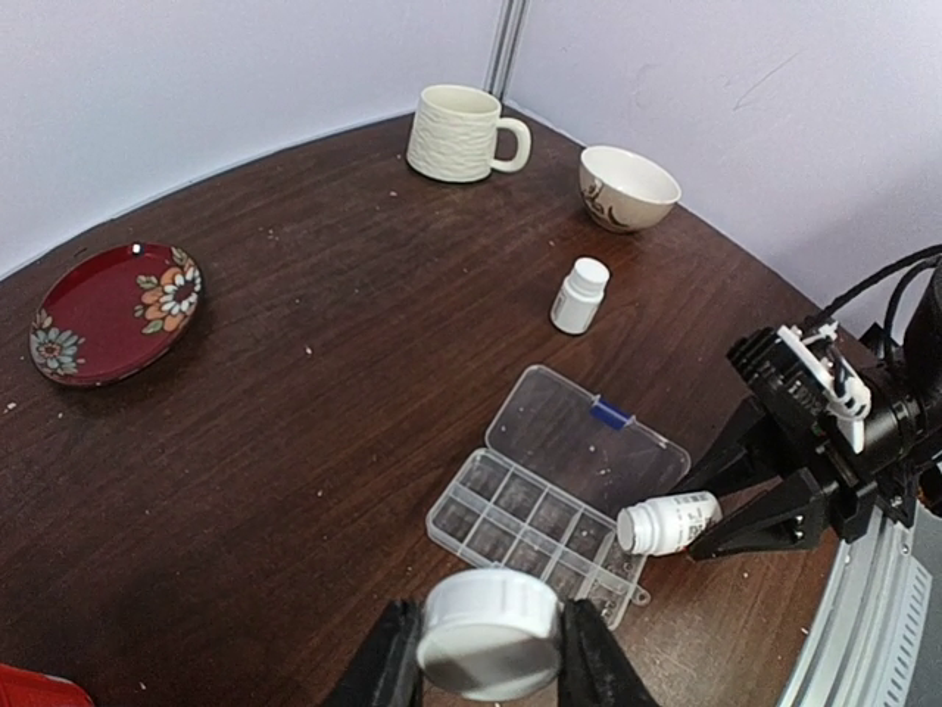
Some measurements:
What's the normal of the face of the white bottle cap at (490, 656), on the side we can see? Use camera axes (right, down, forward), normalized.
x=-0.08, y=0.31, z=-0.95
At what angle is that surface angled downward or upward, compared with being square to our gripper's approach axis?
up by 4 degrees
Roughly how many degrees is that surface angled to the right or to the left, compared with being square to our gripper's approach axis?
left by 2 degrees
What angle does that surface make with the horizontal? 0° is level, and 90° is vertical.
60 degrees
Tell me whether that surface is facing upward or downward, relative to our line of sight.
down
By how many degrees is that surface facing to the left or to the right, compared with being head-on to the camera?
left by 4 degrees
